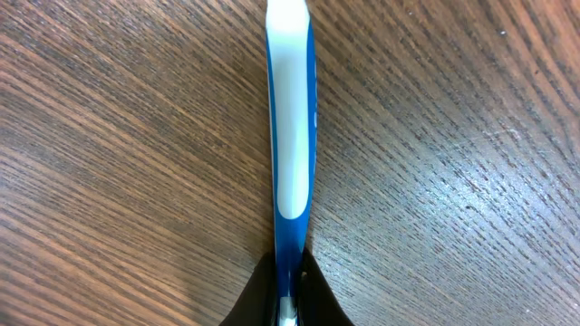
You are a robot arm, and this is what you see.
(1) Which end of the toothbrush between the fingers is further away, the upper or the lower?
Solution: Lower.
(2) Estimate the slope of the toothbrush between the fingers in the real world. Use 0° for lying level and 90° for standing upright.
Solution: 5 degrees.
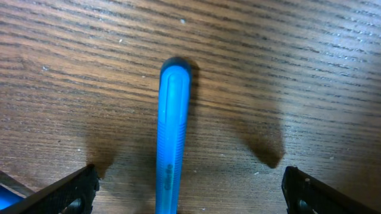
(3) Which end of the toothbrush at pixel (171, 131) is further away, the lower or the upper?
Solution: Lower.
